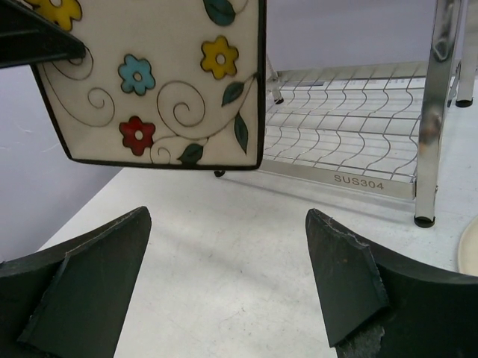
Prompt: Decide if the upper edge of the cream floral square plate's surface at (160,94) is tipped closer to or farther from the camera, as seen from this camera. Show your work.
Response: Normal (right, down, forward): [-0.18, 0.46, -0.87]
Result: Closer to the camera

